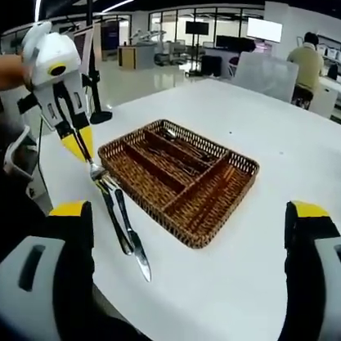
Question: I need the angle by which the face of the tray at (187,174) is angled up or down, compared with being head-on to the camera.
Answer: Up by 43 degrees.

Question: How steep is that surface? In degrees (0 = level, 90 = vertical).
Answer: 2 degrees.

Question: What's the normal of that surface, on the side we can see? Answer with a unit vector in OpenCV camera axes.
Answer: (-0.02, -0.69, -0.72)

